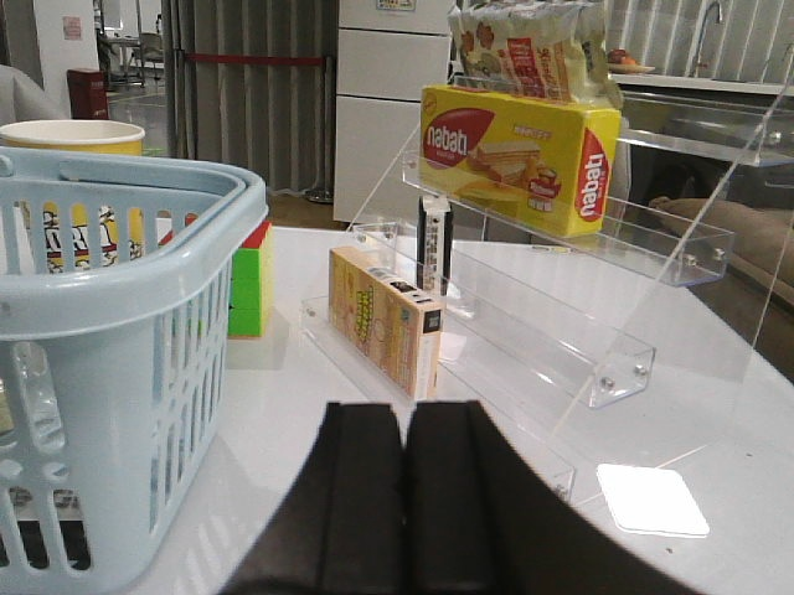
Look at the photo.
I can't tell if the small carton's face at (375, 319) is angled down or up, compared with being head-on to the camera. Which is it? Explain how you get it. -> Normal (right, down, forward): [-0.85, 0.14, -0.51]
Result: down
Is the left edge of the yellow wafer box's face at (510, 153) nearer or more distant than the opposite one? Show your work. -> Normal (right, down, forward): [-0.84, 0.20, -0.50]
Result: more distant
